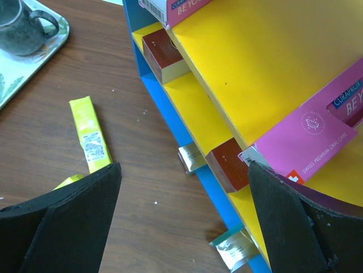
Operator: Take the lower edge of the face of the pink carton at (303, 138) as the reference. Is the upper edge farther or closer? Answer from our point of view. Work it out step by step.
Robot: Normal (right, down, forward): (0.06, -0.34, -0.94)
Result: farther
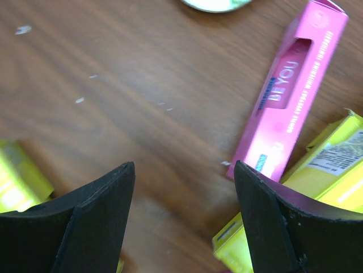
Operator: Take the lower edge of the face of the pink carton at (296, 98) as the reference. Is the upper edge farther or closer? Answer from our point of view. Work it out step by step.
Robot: Normal (right, down, forward): (-0.05, -0.07, -1.00)
Result: farther
